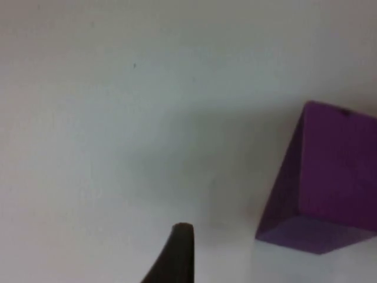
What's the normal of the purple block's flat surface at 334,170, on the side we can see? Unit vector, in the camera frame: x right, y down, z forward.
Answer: [0.14, -0.45, -0.88]
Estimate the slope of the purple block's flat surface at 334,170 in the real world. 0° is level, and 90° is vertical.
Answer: 44 deg
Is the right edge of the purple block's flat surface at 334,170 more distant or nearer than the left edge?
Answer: more distant
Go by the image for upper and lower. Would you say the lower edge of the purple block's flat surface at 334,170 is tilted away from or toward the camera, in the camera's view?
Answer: toward the camera
